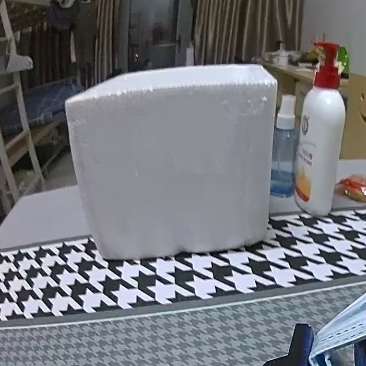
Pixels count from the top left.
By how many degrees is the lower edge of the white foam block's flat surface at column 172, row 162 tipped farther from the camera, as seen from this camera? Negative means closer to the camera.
23
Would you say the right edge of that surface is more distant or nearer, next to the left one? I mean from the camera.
nearer
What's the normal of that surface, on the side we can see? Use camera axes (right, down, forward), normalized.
[-0.09, 0.45, -0.89]
